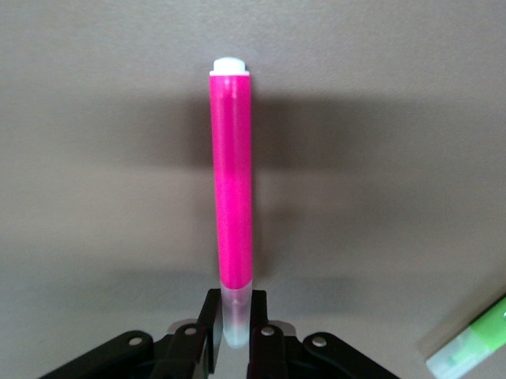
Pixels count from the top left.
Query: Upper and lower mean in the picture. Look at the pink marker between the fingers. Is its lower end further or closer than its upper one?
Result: Further
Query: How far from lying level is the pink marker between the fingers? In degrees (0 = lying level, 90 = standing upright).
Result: 4°
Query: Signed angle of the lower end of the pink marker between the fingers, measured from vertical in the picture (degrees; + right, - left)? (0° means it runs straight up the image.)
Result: 1
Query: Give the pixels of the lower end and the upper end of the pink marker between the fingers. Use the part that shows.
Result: [237, 347] and [230, 58]
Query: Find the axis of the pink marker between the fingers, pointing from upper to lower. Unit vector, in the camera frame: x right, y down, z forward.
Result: (0.00, 0.95, 0.32)
